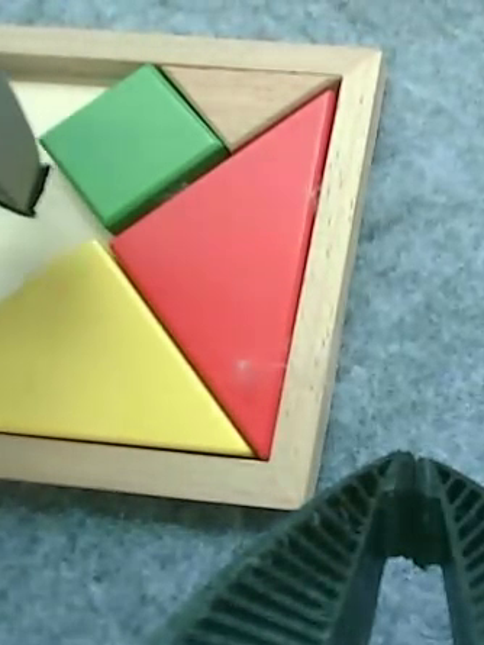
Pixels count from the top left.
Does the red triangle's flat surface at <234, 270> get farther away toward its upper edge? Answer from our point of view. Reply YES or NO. YES
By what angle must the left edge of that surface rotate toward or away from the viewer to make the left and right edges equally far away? Turn it 20° toward the viewer.
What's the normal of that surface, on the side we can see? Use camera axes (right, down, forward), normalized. (-0.31, -0.32, -0.90)
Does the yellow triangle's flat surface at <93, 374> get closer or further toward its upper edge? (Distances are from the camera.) Further.
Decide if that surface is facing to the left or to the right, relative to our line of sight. To the left.
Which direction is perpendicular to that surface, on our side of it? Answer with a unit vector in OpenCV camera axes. (-0.33, -0.31, -0.89)
